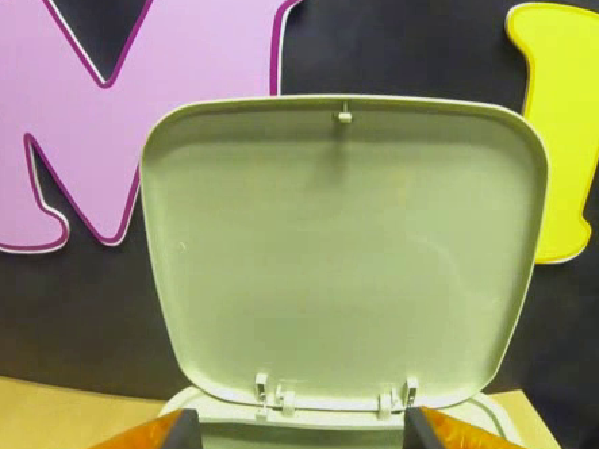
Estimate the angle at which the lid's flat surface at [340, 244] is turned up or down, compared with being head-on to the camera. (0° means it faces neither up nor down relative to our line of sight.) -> 22° down
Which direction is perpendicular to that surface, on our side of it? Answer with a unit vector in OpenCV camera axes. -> (-0.04, 0.33, -0.94)
